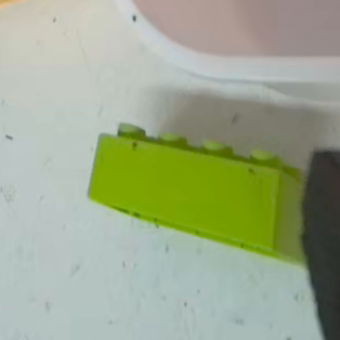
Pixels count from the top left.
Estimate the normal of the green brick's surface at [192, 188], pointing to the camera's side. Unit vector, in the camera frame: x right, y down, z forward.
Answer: x=-0.50, y=-0.18, z=-0.84
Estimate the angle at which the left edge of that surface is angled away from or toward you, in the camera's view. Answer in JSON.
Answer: {"direction": "away", "degrees": 29}
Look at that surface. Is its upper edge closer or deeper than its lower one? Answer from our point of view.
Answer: Deeper
